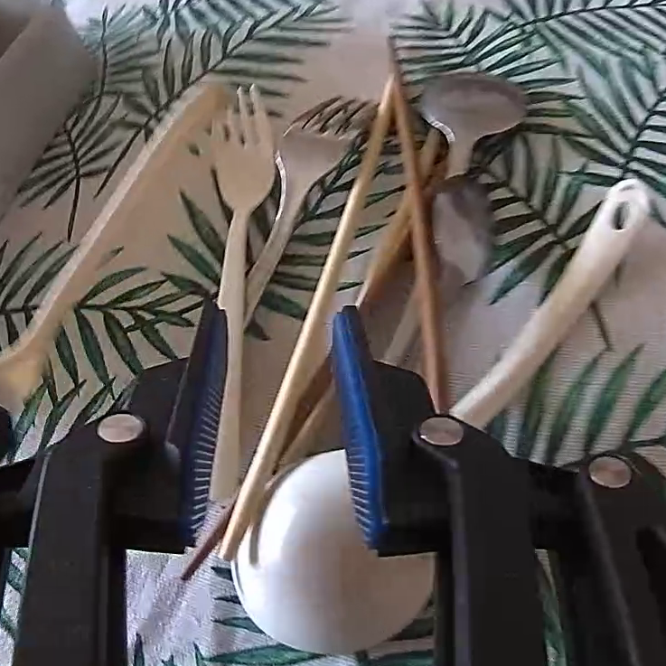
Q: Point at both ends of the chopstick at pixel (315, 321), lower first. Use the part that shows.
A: (225, 558) and (395, 77)
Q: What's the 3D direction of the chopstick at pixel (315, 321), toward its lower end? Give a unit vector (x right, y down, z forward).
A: (-0.28, 0.87, -0.41)
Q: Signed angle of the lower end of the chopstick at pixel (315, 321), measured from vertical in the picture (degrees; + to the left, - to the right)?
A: 19
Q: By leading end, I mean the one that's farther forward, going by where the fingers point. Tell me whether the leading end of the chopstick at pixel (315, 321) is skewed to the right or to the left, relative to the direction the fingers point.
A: Right
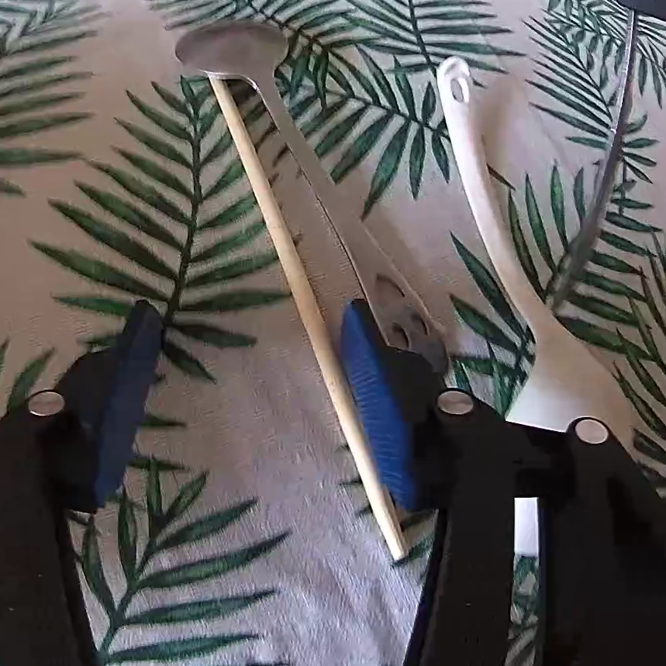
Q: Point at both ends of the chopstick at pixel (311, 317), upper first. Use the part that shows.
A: (217, 73) and (401, 558)
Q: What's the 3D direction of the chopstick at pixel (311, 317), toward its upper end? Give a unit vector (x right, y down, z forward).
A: (-0.36, -0.92, 0.17)
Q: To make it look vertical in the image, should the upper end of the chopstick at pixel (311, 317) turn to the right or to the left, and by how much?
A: Turn it right by 21°
